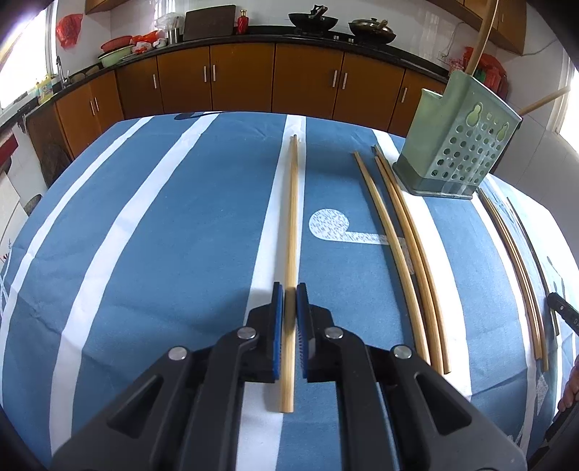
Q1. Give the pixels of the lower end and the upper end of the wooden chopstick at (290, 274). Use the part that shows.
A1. (286, 412) and (294, 134)

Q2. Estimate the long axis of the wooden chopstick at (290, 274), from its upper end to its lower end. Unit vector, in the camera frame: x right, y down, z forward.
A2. (-0.03, 0.77, -0.64)

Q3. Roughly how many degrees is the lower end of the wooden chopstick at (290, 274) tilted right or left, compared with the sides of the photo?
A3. 2 degrees left

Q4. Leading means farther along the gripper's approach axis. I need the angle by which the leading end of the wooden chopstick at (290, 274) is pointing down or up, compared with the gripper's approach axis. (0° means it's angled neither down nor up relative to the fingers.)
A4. 35 degrees up

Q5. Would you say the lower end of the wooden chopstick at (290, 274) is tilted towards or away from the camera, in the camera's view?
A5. Towards

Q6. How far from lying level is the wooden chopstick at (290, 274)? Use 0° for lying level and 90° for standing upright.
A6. 1 degree

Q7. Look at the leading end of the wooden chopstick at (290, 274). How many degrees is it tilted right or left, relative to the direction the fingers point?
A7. 2 degrees right

